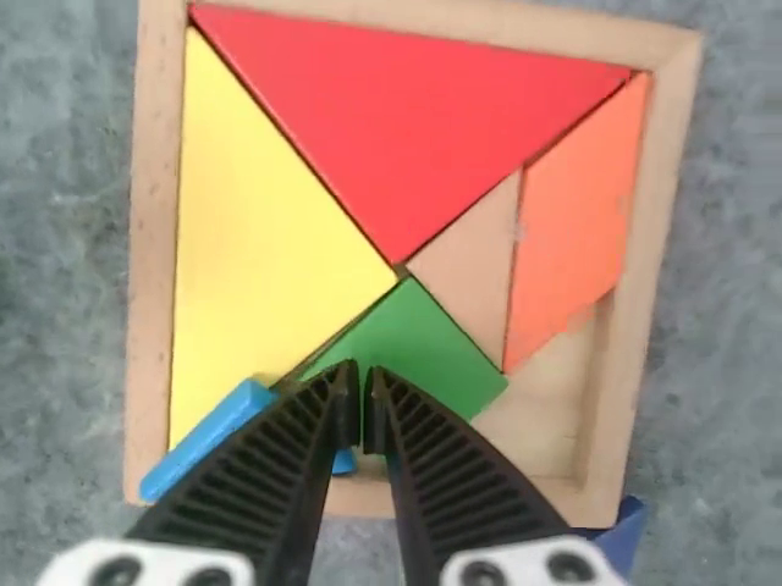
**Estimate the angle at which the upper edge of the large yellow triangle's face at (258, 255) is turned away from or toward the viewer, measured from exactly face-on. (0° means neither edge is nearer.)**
3° toward

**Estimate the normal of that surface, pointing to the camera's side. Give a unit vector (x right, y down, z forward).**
x=0.06, y=0.13, z=-0.99

